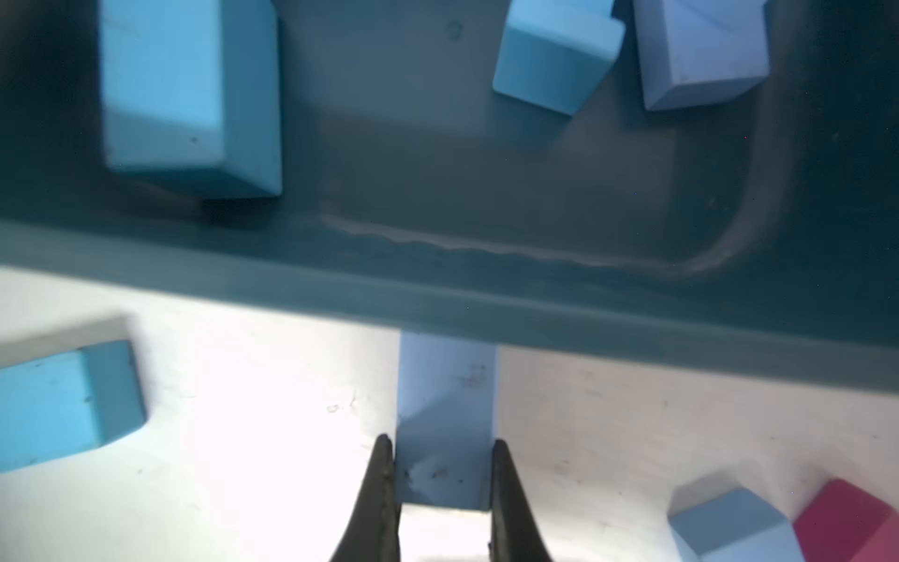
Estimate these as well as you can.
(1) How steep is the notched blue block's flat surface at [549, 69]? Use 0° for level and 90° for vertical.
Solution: 82 degrees
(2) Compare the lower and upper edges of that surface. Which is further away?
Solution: Lower
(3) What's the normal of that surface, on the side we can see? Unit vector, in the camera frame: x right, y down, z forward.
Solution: [-0.26, 0.96, -0.11]
